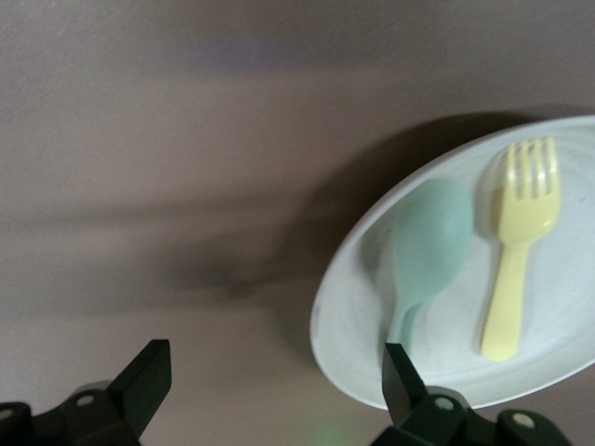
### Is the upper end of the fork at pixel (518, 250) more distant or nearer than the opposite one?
nearer

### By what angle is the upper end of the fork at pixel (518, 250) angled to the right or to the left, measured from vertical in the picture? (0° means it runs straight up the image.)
to the right by 11°

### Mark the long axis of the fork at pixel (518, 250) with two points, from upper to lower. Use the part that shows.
(541, 137) and (496, 361)

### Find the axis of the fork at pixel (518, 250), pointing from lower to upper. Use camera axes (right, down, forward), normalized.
[-0.23, -0.77, -0.60]

